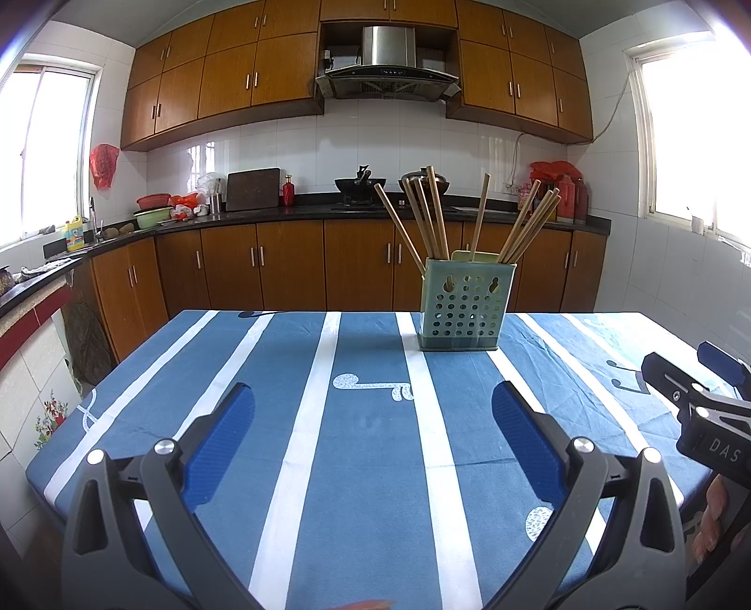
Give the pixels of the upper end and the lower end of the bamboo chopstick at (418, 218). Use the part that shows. (404, 179) and (432, 258)
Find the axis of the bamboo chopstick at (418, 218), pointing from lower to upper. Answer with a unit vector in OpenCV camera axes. x=-0.36, y=-0.66, z=-0.66
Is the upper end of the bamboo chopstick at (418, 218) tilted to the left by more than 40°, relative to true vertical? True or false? False
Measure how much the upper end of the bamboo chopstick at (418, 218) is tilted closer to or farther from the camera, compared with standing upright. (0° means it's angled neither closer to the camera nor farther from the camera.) Closer to the camera by 27°
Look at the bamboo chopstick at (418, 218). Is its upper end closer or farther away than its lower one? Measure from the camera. Closer
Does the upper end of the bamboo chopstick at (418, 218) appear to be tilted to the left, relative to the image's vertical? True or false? True
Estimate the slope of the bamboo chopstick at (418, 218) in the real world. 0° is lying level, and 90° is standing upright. 58°
